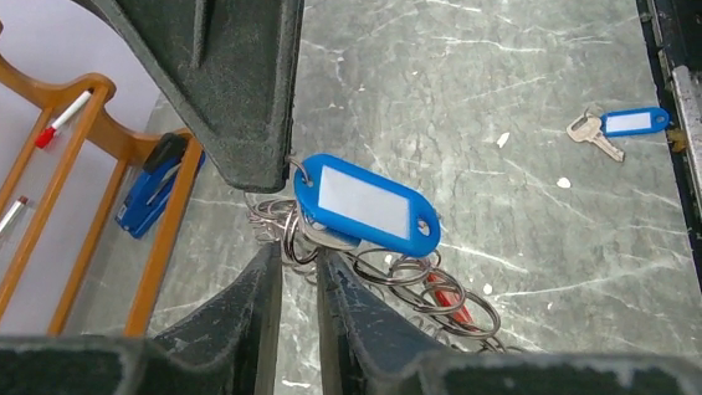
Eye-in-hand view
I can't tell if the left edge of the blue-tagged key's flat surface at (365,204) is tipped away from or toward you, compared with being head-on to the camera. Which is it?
Toward me
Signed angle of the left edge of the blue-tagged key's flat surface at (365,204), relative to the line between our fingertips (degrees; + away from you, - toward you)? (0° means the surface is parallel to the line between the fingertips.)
-23
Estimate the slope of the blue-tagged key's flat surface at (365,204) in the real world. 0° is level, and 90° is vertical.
54 degrees
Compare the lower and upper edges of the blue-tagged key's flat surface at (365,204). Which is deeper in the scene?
The upper edge
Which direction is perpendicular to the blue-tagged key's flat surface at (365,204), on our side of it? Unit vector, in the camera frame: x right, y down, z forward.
(0.45, -0.40, -0.80)
